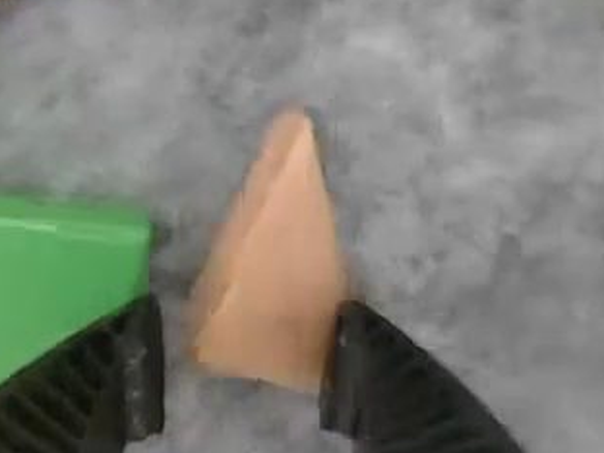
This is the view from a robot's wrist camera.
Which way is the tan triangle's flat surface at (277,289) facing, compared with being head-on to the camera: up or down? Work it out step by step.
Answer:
Normal (right, down, forward): [0.40, 0.46, -0.79]
Result: Down.
